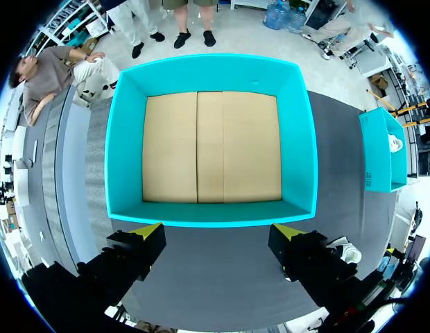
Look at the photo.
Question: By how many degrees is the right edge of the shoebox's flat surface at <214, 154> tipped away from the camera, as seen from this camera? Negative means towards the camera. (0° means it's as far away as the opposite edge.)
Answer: 0

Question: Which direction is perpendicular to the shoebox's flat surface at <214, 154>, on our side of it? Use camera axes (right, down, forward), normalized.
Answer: x=0.00, y=-0.03, z=-1.00

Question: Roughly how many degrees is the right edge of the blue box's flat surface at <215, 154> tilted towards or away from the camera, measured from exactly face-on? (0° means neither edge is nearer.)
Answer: 0°.

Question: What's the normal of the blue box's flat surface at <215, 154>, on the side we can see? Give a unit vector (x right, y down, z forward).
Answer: x=0.00, y=-0.03, z=-1.00

